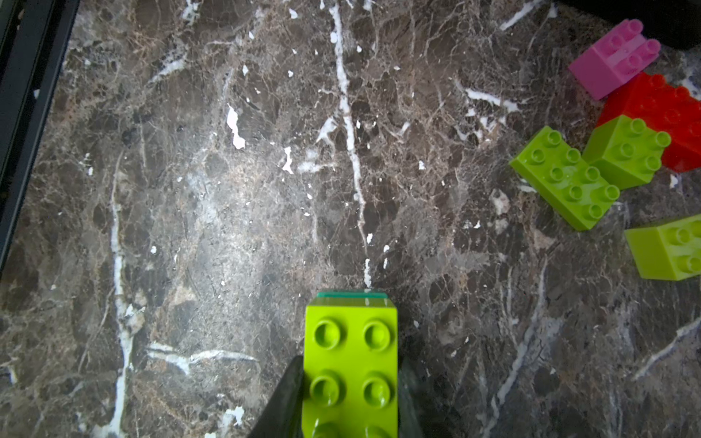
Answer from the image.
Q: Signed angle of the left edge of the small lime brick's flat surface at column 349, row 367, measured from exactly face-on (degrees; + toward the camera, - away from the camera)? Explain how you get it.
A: Normal (right, down, forward): (-0.01, -0.18, -0.98)
Result: -1
